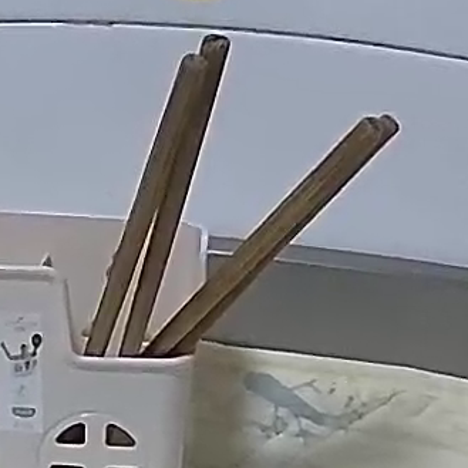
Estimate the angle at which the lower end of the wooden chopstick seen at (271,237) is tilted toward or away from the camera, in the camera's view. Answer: 34 degrees away
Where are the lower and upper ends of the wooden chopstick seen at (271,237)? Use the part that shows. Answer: (152,360) and (387,114)
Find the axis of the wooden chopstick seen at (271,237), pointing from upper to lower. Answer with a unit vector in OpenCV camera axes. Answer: (-0.56, 0.61, 0.56)
